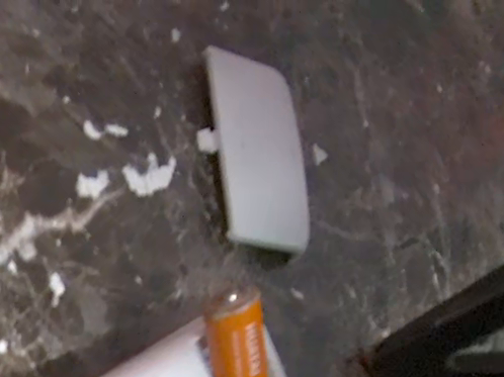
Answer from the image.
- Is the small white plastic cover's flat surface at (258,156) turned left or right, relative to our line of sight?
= Right.
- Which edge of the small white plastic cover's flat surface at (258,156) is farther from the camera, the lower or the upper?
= The upper edge.
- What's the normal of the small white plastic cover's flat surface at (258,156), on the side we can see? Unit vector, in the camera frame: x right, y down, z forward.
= (0.75, -0.44, -0.50)
